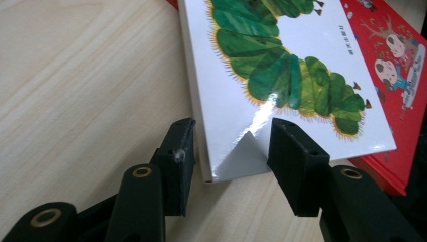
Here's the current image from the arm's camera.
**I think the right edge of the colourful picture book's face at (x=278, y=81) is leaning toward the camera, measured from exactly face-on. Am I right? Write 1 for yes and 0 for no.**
0

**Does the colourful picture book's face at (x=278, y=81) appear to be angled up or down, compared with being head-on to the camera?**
Up

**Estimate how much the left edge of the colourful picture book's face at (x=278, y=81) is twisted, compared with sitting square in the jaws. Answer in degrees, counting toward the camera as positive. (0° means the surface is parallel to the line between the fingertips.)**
16

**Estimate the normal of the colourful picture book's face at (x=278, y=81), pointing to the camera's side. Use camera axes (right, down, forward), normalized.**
x=0.28, y=-0.27, z=-0.92

